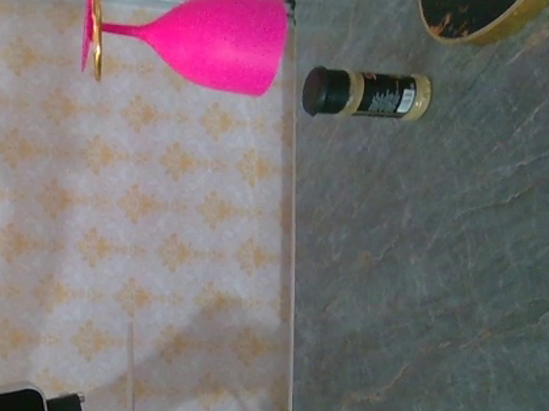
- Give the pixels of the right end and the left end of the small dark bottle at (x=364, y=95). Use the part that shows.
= (x=430, y=100) and (x=302, y=90)
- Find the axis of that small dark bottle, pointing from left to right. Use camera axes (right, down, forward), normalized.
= (0.92, 0.06, 0.38)
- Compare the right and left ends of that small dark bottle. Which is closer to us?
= The left end
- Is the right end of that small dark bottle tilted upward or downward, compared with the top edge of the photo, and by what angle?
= 4° downward
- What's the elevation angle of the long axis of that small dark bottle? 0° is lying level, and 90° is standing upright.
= 89°
